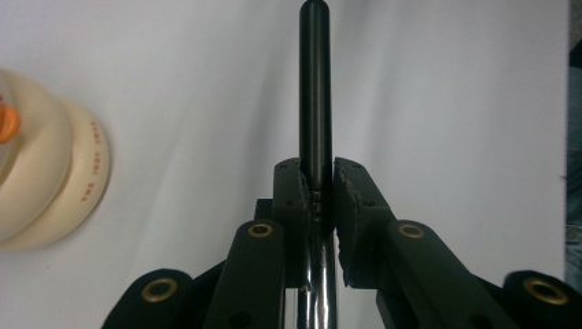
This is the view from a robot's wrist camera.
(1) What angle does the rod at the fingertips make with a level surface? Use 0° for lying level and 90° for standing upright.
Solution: 7 degrees
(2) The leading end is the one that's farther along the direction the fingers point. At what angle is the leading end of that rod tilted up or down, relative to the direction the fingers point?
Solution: 66 degrees up
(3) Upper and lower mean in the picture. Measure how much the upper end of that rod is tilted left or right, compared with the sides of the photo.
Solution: 2 degrees left
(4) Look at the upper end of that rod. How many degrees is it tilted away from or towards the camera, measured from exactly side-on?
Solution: 9 degrees away
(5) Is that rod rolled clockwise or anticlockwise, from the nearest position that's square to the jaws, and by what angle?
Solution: 1 degree anticlockwise
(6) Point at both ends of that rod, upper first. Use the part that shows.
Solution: (312, 0) and (323, 328)
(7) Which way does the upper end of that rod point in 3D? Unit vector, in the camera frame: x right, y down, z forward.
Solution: [-0.02, -0.99, 0.12]
